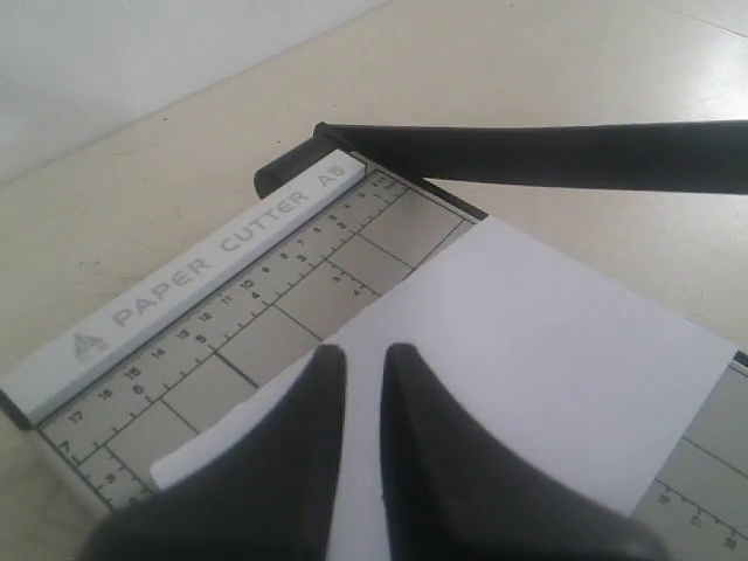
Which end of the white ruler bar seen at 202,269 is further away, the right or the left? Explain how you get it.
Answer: Ends: right 358,156; left 13,404
Axis, left to right (right, down, forward): x=0.61, y=-0.57, z=0.55
Result: The right end
